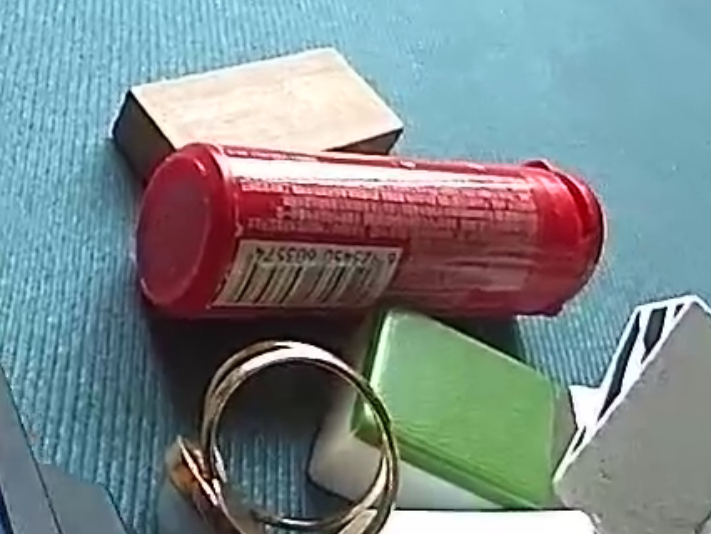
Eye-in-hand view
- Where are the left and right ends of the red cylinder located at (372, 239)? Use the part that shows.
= (136, 229) and (604, 246)
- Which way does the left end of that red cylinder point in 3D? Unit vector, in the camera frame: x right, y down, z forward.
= (-0.84, -0.03, -0.55)
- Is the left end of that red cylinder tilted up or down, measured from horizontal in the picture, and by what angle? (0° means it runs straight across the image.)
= 2° up
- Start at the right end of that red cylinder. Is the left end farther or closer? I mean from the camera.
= Closer
